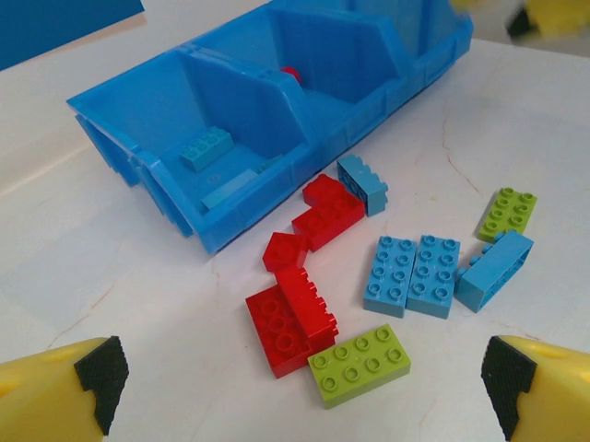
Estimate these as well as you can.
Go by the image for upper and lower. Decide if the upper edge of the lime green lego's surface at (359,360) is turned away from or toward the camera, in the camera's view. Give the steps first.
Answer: Normal (right, down, forward): x=-0.15, y=-0.67, z=-0.72
Result: away from the camera
